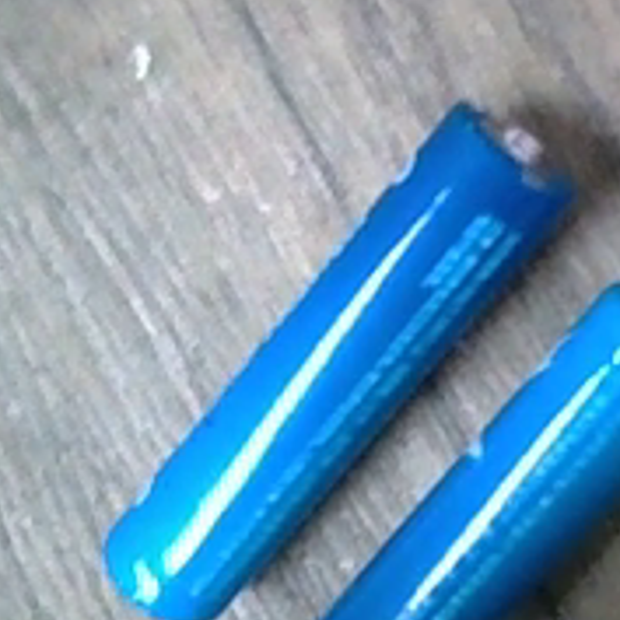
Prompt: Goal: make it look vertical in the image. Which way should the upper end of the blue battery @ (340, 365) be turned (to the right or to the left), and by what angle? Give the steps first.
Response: Ends: upper (525, 133); lower (145, 610)
Result: turn it to the left by 39 degrees

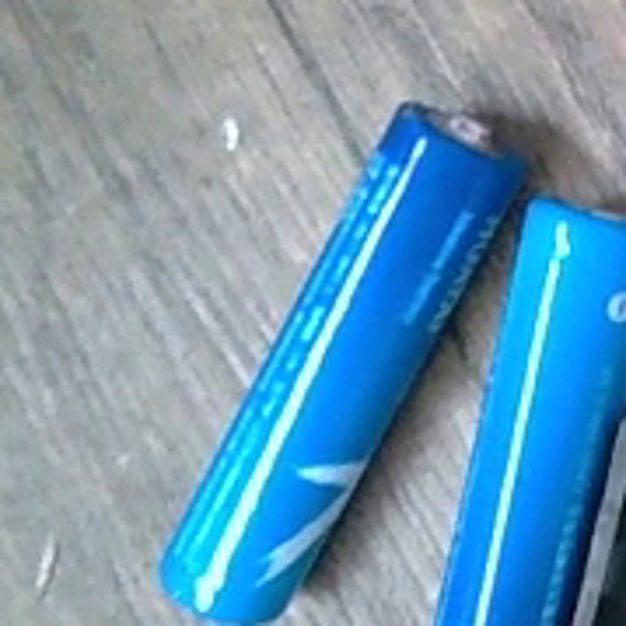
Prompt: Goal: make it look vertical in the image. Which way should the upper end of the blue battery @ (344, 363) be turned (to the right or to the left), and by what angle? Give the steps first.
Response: Ends: upper (475, 120); lower (209, 618)
Result: turn it to the left by 28 degrees

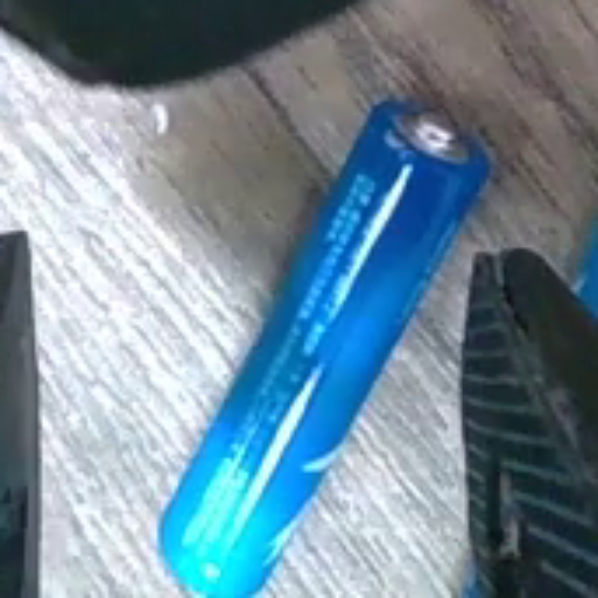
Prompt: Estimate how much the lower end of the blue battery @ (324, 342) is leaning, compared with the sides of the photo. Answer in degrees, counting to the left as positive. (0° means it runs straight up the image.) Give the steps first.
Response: Ends: lower (188, 586); upper (447, 120)
Result: 29

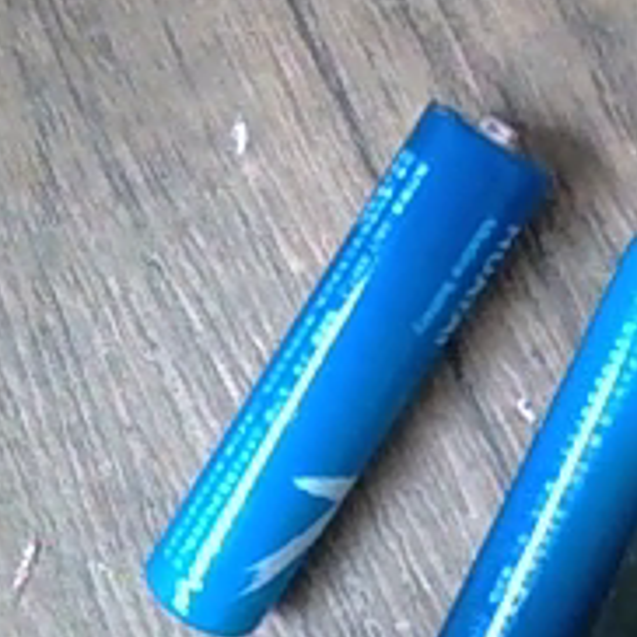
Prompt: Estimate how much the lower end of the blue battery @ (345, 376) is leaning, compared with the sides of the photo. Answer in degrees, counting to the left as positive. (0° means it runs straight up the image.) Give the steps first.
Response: Ends: lower (186, 622); upper (506, 126)
Result: 33

